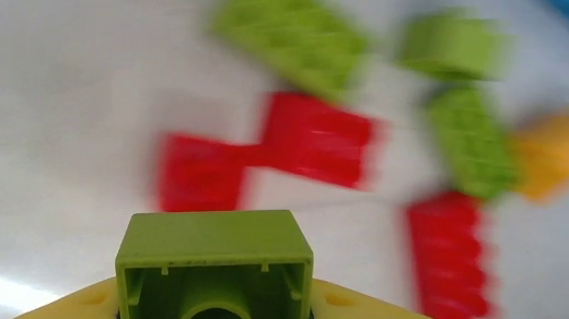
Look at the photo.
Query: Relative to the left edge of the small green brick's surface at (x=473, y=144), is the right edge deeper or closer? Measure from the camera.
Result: deeper
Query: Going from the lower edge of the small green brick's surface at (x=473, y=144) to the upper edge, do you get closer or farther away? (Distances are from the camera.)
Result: closer
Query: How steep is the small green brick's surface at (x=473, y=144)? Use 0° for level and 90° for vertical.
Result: 4°
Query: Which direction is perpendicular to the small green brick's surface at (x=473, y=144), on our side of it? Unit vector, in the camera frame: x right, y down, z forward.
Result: (0.42, 0.20, -0.89)
